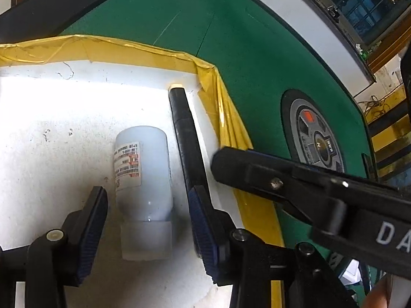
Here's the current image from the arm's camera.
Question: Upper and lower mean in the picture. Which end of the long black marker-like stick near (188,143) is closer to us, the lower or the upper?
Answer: lower

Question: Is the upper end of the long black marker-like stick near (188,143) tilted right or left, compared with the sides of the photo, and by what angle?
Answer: 14 degrees left

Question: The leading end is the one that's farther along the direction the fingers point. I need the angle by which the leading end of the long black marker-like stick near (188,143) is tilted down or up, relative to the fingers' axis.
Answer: 48 degrees up

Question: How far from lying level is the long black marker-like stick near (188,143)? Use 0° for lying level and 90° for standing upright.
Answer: 2 degrees

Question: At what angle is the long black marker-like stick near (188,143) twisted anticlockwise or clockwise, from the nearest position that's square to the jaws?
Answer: 11 degrees anticlockwise

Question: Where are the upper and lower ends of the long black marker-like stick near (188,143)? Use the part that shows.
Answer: (174,87) and (201,200)

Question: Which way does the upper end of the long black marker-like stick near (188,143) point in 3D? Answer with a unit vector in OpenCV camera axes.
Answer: x=-0.24, y=-0.92, z=0.31

